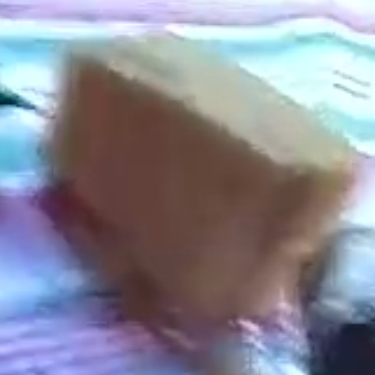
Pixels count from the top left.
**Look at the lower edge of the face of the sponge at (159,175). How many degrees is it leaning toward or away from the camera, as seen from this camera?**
Away by 7 degrees.

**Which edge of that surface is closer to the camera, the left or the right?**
Right.

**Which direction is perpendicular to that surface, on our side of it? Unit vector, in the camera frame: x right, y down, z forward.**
[-0.52, 0.11, -0.85]

